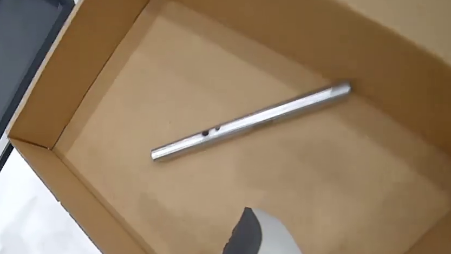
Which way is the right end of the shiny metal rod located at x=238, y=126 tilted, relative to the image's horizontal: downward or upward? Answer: Upward.
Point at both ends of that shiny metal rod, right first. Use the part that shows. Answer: x=351, y=87 and x=150, y=156
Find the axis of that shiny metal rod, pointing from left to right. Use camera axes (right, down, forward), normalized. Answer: (0.95, -0.32, -0.03)
